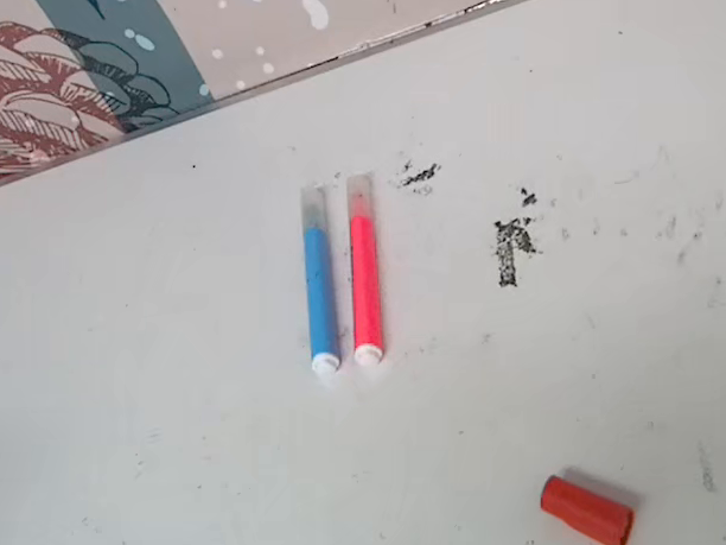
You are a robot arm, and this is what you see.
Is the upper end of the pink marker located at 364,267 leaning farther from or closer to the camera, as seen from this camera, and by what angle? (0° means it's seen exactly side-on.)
44 degrees farther.
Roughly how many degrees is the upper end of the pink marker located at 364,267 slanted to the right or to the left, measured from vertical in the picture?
3 degrees left.
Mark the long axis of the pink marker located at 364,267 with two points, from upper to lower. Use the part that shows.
358,174 and 370,363
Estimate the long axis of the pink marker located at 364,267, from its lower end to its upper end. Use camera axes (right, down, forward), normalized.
x=-0.05, y=-0.73, z=0.68
